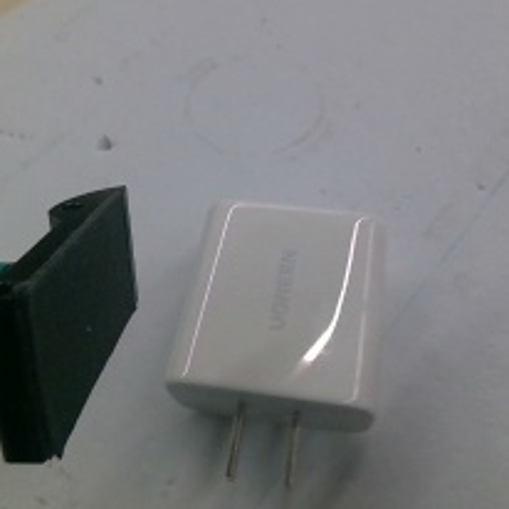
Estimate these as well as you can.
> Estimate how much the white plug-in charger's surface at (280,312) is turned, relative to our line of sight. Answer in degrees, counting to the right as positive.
-2
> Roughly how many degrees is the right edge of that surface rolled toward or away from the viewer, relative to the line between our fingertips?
toward the viewer by 1°
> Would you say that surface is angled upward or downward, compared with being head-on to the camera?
upward
